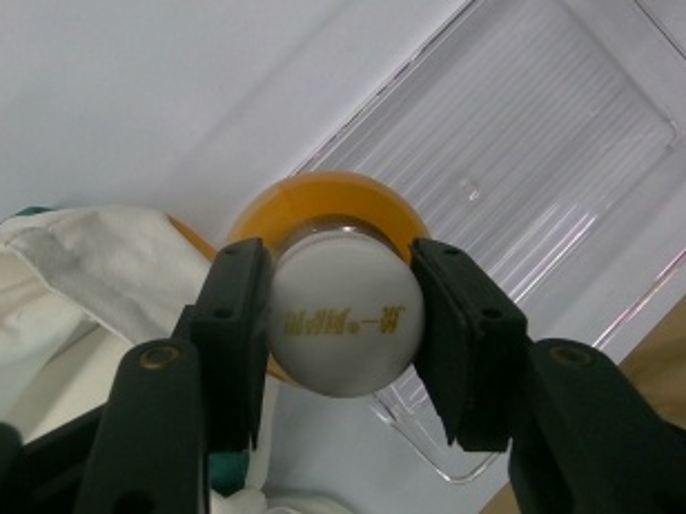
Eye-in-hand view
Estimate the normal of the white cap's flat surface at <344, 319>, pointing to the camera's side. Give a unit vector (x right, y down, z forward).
(0.12, 0.10, -0.99)

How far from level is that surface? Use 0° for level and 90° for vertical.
4 degrees

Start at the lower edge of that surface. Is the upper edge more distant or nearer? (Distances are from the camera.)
nearer

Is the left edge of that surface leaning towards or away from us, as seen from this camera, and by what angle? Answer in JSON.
{"direction": "towards", "degrees": 7}

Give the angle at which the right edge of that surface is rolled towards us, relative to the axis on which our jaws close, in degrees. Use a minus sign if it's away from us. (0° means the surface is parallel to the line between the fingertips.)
-1

